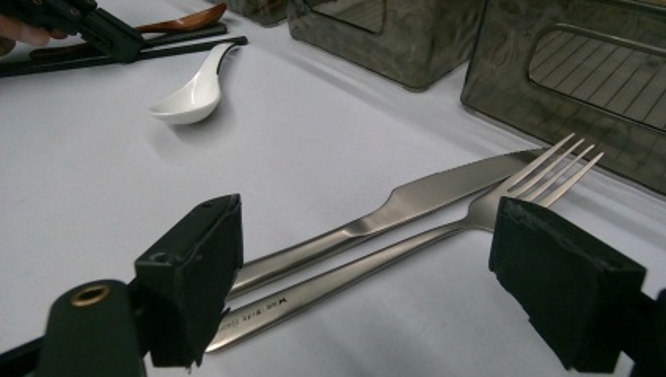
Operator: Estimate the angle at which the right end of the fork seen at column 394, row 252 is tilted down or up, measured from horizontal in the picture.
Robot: Up by 25 deg.
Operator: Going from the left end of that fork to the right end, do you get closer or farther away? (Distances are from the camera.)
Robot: Farther away.
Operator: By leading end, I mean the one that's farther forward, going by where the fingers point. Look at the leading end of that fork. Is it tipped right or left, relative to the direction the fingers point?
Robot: Right.
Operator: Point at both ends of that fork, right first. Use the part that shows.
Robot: column 602, row 153 and column 204, row 341
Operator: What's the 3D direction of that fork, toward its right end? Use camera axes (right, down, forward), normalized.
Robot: [0.90, -0.37, 0.21]
